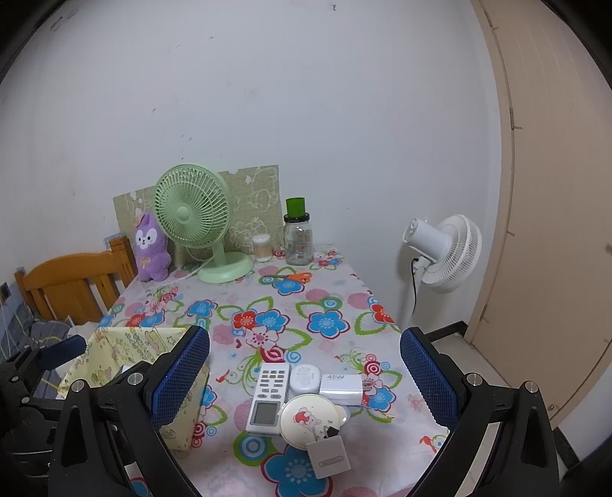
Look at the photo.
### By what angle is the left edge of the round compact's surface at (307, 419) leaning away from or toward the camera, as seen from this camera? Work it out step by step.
Normal (right, down, forward): (0.09, -0.65, -0.75)
Result: toward by 6°

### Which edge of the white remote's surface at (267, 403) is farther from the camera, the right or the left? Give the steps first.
Normal (right, down, forward): (-0.11, -0.92, -0.36)
Result: left

